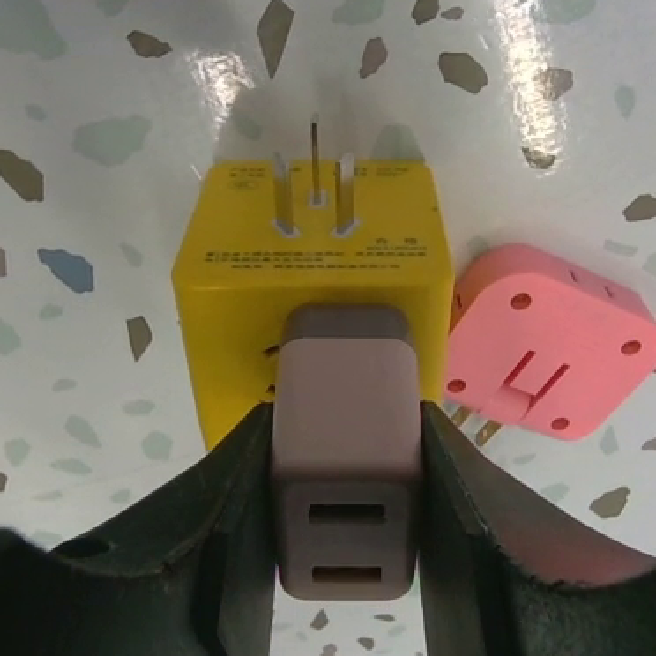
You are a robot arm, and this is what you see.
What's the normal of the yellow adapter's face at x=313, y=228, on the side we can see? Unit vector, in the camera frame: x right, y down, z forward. [0.00, -0.73, -0.68]
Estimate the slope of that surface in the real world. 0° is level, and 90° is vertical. 85 degrees.
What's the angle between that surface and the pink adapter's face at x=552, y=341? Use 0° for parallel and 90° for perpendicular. 84 degrees.
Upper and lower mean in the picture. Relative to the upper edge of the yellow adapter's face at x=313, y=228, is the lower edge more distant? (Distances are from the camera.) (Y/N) N
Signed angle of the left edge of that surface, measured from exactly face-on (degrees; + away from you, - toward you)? 1
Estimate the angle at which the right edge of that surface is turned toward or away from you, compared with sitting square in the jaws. 2 degrees away from me.
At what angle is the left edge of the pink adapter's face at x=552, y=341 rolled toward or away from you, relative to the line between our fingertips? 1 degree toward me.
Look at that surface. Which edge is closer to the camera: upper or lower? The upper edge.
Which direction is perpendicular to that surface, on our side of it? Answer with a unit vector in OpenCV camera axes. [-0.01, 0.60, -0.80]
